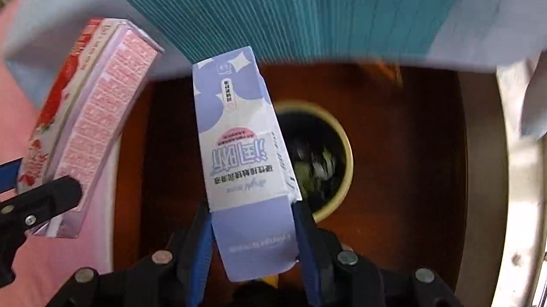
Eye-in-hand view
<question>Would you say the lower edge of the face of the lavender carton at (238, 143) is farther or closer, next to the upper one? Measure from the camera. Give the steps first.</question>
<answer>Normal (right, down, forward): (-0.10, -0.35, -0.93)
Result: closer</answer>
